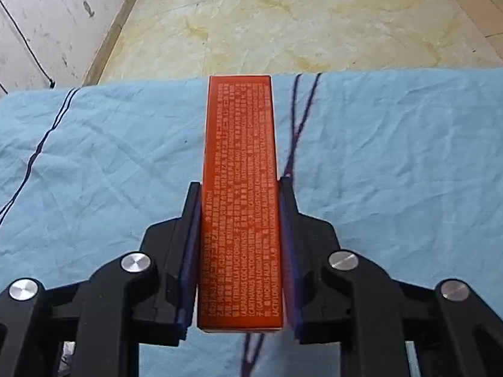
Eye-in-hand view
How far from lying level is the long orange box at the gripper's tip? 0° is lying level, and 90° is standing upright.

9 deg

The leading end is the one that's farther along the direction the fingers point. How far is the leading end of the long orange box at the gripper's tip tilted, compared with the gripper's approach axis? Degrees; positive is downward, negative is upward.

-39

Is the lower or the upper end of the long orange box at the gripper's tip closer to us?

Lower

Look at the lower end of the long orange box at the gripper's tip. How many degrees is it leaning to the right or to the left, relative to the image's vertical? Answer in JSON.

{"direction": "none", "degrees": 0}

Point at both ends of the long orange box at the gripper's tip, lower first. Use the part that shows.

(237, 331) and (239, 76)

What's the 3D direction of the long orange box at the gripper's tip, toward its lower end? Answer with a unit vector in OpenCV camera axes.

(0.01, 0.92, -0.39)

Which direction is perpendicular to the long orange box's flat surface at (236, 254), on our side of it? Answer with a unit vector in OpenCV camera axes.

(0.03, -0.35, -0.94)

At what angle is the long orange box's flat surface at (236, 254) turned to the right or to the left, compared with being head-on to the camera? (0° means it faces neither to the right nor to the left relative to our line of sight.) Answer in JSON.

{"direction": "none", "degrees": 0}

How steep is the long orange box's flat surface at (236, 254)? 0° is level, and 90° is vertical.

20 deg

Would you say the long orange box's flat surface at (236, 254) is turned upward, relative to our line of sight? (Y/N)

Y

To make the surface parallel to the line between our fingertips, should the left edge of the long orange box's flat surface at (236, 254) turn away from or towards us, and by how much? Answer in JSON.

{"turn": "none", "degrees": 0}

